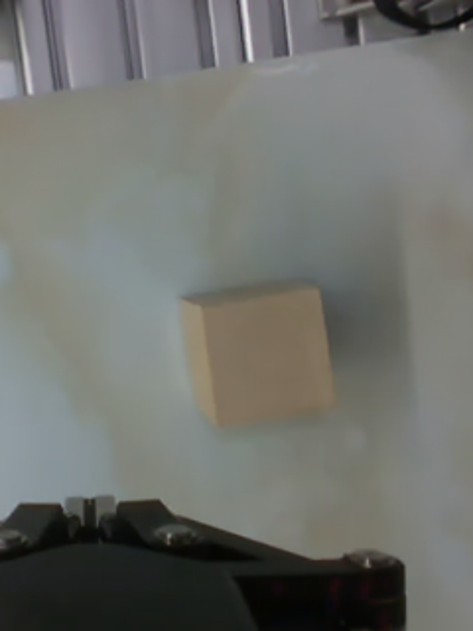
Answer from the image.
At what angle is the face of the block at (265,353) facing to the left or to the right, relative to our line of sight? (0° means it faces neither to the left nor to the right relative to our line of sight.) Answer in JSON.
{"direction": "right", "degrees": 16}
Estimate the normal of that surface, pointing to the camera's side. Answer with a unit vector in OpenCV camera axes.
[0.25, 0.05, -0.97]
